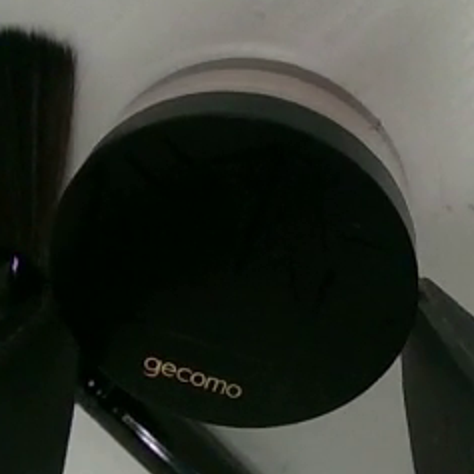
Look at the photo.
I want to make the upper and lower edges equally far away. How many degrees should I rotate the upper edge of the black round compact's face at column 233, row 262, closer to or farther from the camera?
Turn it farther from the camera by 29°
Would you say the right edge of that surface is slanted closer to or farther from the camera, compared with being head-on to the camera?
Closer to the camera
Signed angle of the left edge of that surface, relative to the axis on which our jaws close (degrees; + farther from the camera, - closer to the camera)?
7
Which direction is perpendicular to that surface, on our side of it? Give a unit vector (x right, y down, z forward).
(-0.17, 0.44, -0.88)
